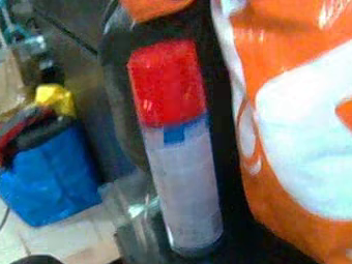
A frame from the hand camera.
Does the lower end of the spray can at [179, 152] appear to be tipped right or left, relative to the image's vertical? Right
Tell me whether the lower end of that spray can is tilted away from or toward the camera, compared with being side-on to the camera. Away
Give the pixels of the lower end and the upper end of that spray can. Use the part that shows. [198, 252] and [158, 42]
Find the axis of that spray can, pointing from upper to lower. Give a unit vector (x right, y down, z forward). [0.18, 0.90, 0.40]
